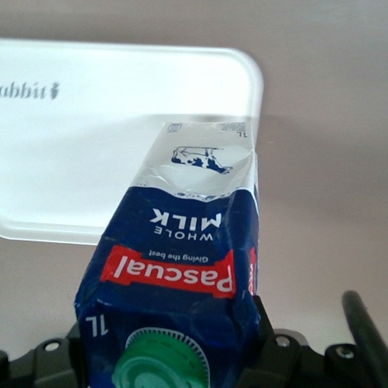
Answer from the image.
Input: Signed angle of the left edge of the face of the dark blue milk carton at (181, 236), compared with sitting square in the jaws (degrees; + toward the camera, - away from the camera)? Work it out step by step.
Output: Normal (right, down, forward): (0.01, -0.84, -0.54)
Line between the fingertips: (1.00, -0.01, 0.00)
Result: 1
